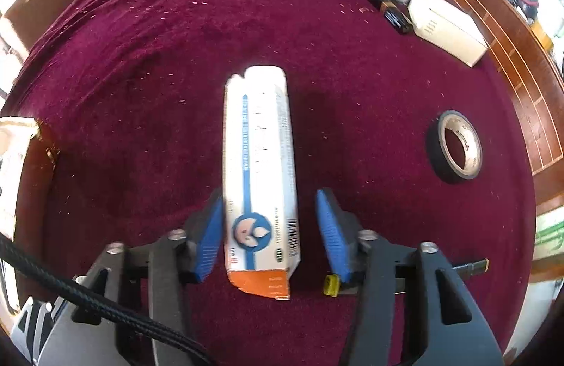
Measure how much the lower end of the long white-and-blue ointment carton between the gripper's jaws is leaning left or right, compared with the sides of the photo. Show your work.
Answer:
Ends: lower (x=262, y=301); upper (x=257, y=65)
Result: Right by 1°.
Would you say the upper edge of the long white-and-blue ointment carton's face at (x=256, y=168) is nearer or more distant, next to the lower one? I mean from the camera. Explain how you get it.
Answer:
Normal (right, down, forward): x=-0.09, y=-0.18, z=-0.98
Result: More distant.
